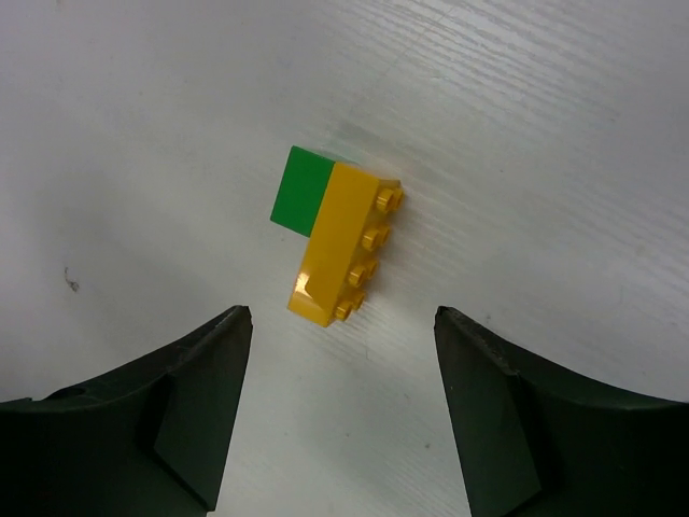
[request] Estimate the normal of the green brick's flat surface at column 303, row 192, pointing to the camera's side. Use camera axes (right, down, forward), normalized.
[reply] [-0.35, 0.14, -0.93]
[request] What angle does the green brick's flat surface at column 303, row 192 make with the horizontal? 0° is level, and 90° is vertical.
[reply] 1°.
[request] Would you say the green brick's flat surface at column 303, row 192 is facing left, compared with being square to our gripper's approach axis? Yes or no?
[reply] Yes.
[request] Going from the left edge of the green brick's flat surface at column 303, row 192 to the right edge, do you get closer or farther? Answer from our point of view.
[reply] Closer.
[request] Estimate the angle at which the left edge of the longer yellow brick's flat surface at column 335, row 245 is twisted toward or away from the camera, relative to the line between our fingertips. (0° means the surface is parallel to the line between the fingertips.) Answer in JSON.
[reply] {"direction": "away", "degrees": 20}
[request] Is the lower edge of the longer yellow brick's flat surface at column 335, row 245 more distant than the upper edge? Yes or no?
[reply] Yes.
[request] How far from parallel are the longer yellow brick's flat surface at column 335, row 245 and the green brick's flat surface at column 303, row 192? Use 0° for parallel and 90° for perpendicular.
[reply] 1°.
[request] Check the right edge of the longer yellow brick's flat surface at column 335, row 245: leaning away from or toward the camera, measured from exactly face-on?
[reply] Toward.
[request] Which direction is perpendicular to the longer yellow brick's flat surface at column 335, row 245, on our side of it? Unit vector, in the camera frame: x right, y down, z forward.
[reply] [-0.35, 0.16, -0.92]
